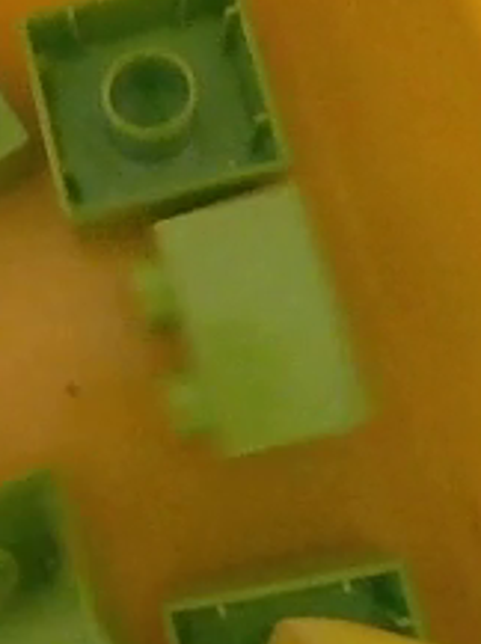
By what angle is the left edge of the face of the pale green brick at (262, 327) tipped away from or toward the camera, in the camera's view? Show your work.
Normal (right, down, forward): [-0.02, -0.02, -1.00]
Result: 0°
